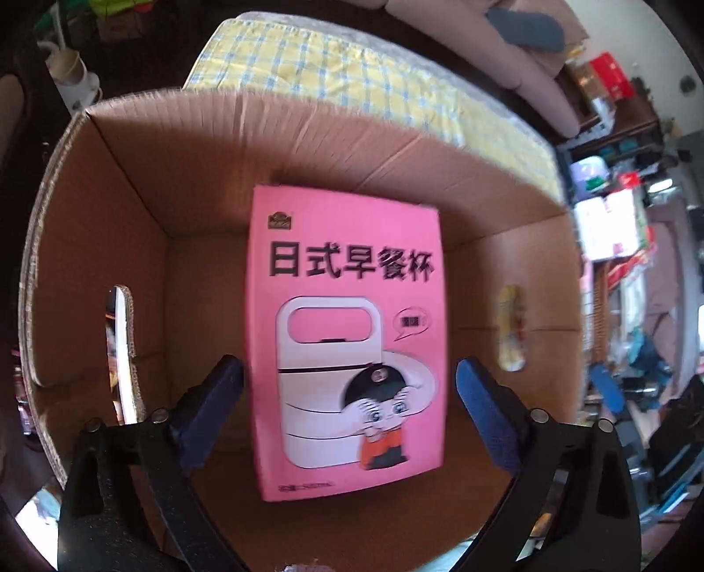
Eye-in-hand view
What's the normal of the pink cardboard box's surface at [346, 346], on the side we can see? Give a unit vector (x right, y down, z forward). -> [0.34, -0.11, -0.94]
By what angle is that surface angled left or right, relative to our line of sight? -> 19 degrees right
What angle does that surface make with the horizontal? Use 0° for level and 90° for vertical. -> 5 degrees
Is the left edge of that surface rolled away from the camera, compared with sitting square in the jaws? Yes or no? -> No
